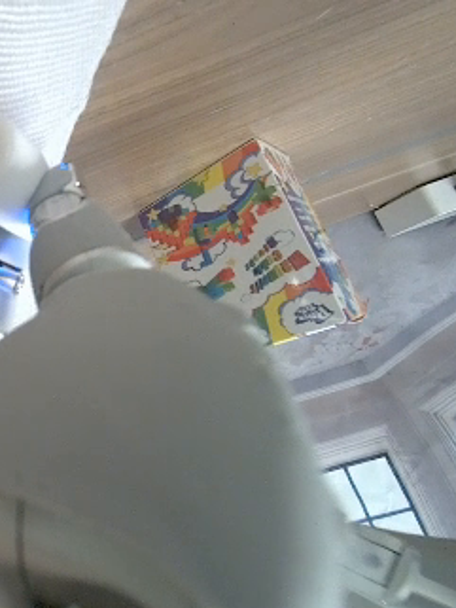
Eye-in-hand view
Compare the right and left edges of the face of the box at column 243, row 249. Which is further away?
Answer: The left edge
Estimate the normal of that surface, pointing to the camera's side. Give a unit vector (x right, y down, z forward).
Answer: [-0.23, 0.03, -0.97]
